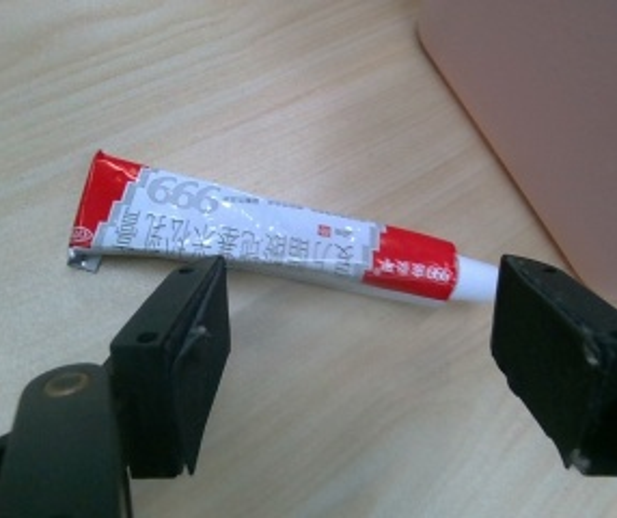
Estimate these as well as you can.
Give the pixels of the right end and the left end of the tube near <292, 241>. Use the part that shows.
<496, 282> and <77, 198>
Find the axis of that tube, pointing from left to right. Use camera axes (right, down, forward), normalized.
(0.97, 0.19, 0.15)
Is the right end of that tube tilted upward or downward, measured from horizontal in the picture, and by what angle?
down by 11 deg
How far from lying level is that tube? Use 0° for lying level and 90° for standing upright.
6 deg
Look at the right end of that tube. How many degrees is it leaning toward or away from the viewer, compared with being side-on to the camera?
away by 7 deg
